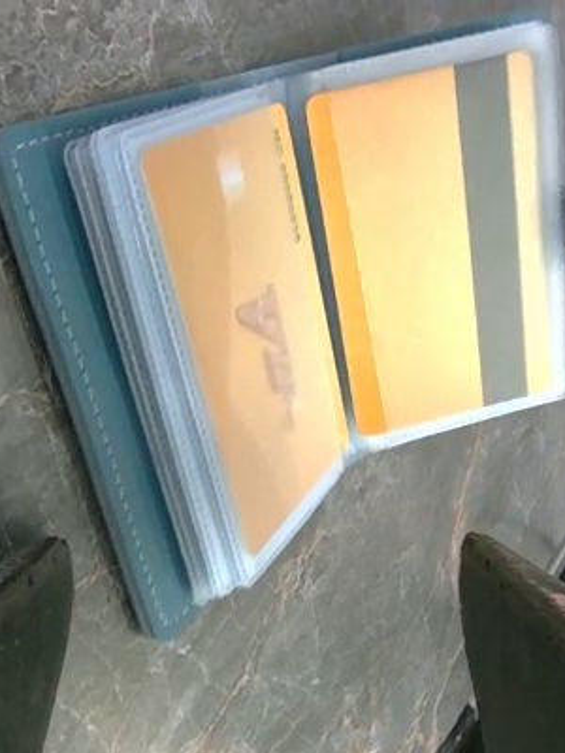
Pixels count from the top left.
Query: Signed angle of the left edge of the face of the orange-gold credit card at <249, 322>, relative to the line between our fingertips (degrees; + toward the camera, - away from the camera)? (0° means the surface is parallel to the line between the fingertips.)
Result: 57
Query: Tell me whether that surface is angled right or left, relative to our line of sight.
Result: Right.
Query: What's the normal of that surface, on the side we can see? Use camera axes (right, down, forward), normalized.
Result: x=0.85, y=0.01, z=-0.53
